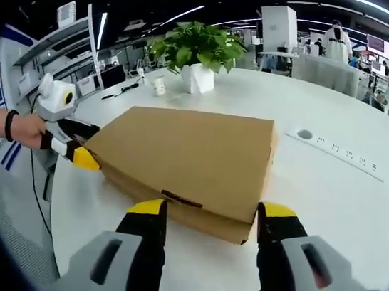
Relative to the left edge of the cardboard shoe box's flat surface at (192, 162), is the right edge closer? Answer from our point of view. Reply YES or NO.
YES
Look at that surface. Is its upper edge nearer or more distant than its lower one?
more distant
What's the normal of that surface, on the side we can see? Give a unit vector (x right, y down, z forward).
(-0.18, -0.74, -0.65)
